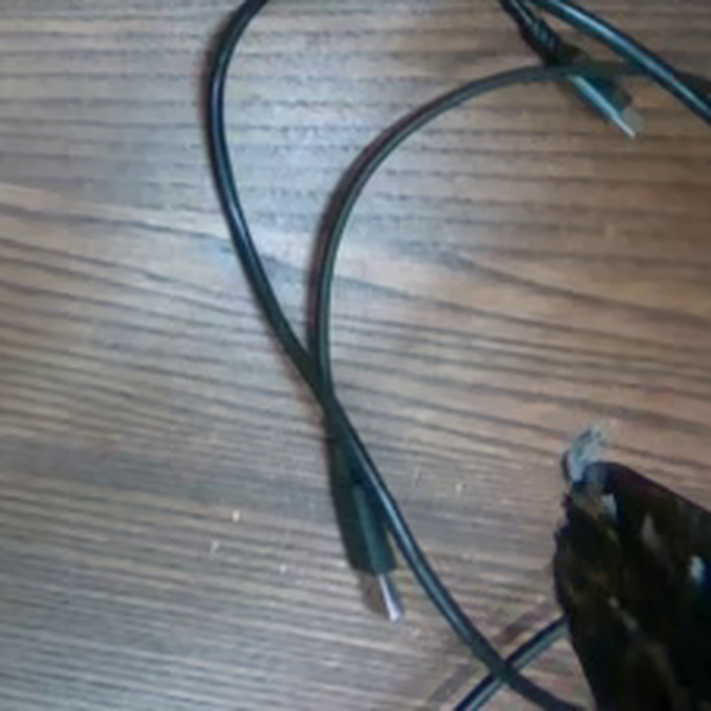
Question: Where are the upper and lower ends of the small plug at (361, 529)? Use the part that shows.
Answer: (332, 441) and (392, 621)

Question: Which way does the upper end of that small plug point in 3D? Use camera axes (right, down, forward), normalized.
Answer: (-0.29, -0.94, -0.16)

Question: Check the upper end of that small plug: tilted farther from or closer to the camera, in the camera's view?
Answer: closer to the camera

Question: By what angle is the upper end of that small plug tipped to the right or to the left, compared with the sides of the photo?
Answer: to the left by 18 deg

